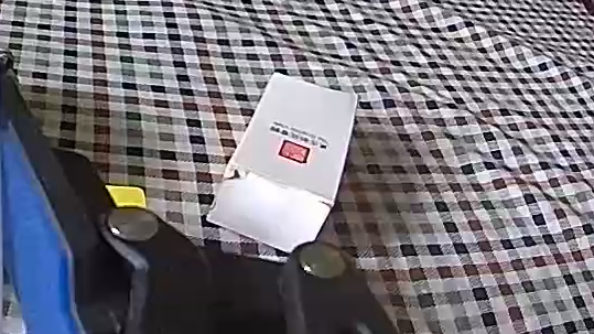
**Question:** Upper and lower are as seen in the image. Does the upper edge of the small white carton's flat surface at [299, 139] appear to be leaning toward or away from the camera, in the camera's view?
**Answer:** Away from the camera

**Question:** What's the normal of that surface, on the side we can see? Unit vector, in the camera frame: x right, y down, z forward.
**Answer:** (0.30, -0.77, -0.56)

